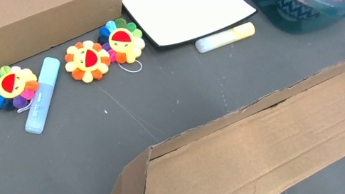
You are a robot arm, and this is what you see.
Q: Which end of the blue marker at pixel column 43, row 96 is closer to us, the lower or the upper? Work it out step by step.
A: Ends: lower column 32, row 133; upper column 54, row 58
Axis, upper to lower (right, down, forward): [-0.07, 0.82, -0.56]
Result: lower
